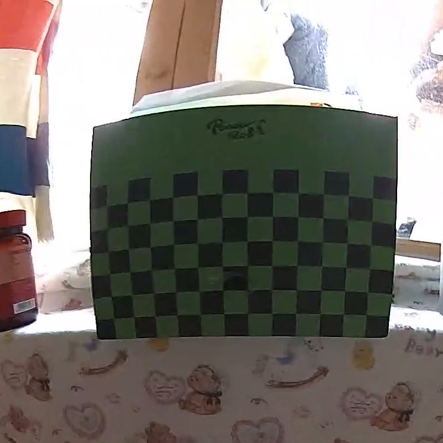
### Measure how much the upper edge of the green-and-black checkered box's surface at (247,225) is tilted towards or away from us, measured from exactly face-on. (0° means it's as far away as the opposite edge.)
2° away

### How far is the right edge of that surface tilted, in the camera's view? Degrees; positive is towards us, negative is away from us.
4

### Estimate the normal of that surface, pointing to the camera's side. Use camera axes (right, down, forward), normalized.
[-0.14, -0.04, -0.99]

